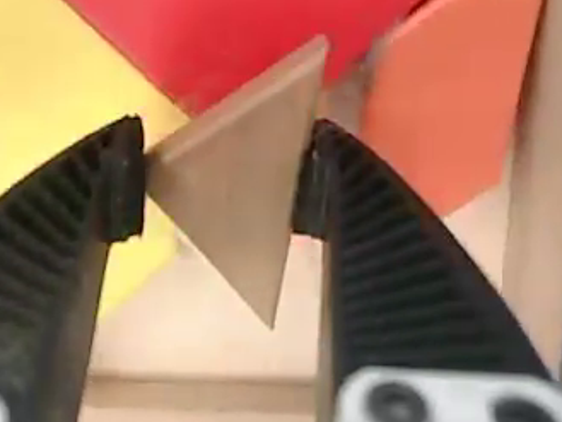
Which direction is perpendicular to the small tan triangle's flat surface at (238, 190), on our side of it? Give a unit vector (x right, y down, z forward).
(0.15, 0.55, -0.82)
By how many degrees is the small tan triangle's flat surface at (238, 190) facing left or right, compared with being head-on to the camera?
Right by 7°
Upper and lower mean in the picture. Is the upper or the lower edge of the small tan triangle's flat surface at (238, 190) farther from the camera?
The lower edge
